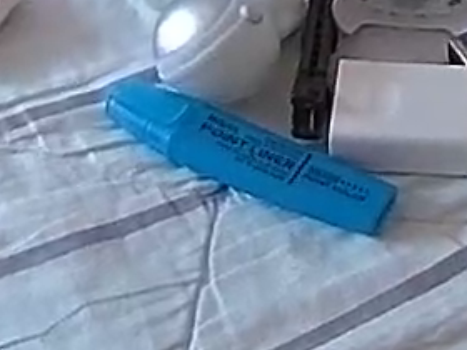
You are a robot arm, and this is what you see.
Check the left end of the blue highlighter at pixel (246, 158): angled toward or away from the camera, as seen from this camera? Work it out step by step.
Ends: left (107, 89); right (390, 217)
Axis, right to left (right, down, forward): (-0.85, -0.42, 0.33)
Result: Away.
